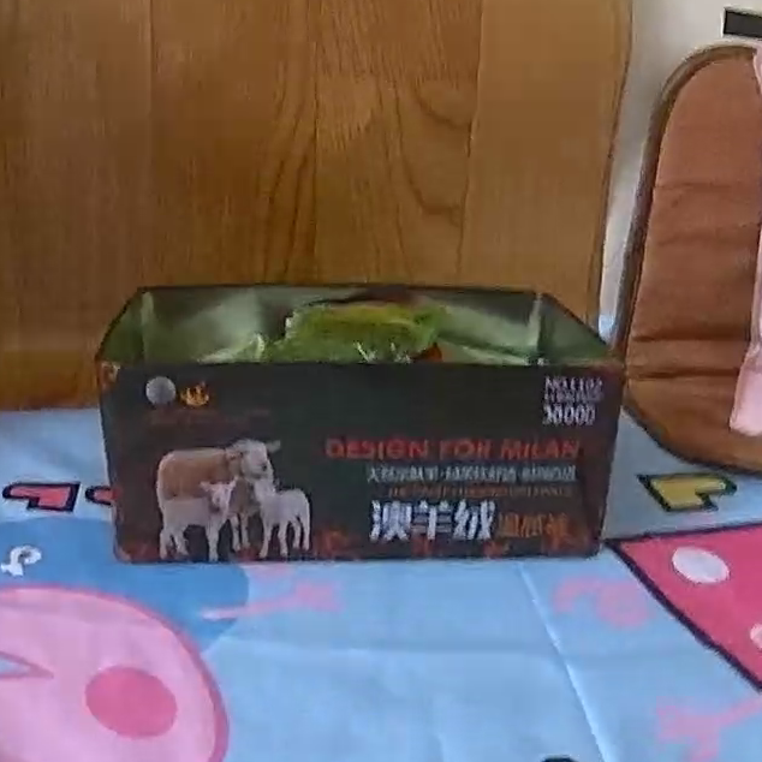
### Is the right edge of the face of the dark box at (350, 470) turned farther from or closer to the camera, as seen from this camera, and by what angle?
Farther by 6°

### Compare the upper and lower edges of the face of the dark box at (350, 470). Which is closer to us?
Upper

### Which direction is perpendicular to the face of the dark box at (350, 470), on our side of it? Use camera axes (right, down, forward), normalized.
(0.13, 0.32, -0.94)

